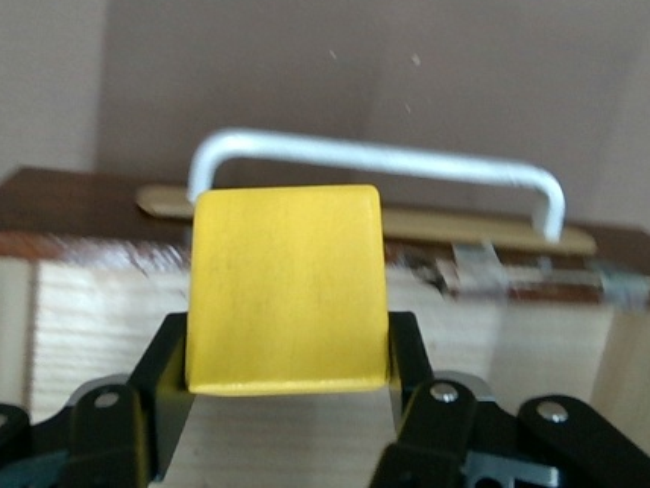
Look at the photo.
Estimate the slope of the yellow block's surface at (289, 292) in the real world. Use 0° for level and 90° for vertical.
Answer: 37 deg.
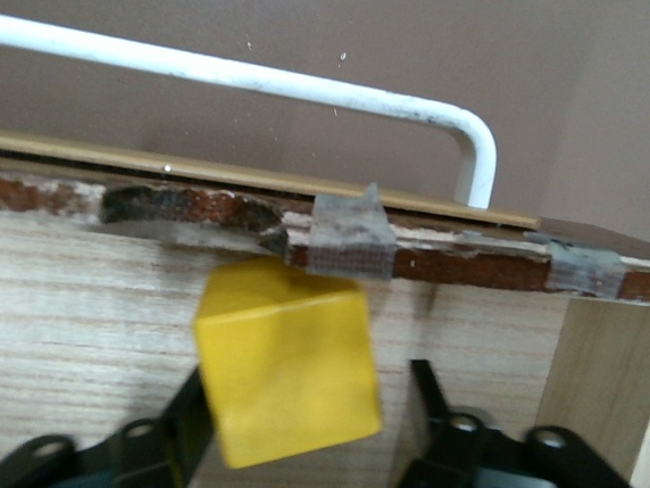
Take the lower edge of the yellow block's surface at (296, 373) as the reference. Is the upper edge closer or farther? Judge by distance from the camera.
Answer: Closer.
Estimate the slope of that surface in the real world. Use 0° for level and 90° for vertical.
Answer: 5 deg.
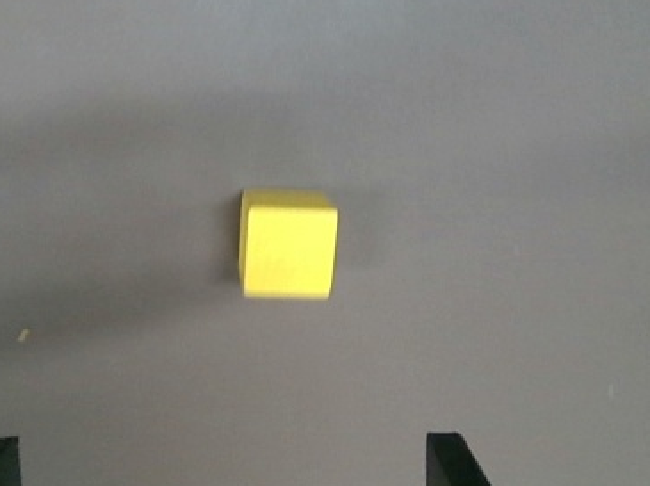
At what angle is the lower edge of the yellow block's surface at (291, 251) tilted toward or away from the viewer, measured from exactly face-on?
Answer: 18 deg away from the viewer.
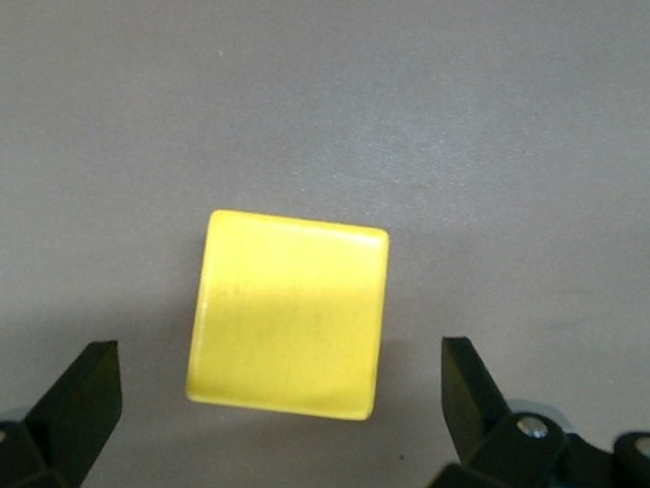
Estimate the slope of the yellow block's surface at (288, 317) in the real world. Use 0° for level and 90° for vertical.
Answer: 1 deg.
